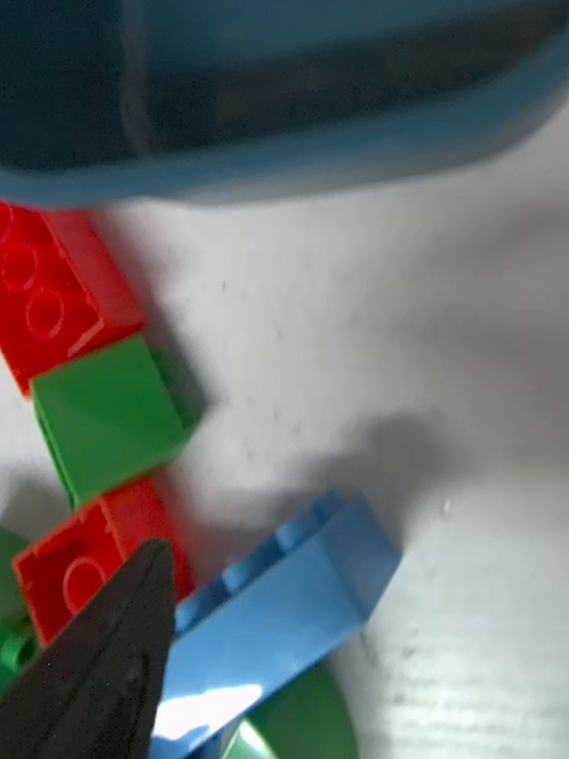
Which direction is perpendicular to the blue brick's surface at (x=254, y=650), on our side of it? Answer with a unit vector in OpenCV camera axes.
[-0.35, 0.04, -0.94]
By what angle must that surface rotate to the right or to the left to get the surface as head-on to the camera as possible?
Turn it 24° right.
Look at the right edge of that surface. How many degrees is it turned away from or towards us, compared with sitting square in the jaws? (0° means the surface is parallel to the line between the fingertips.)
12° towards.
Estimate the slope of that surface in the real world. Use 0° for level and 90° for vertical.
5°.
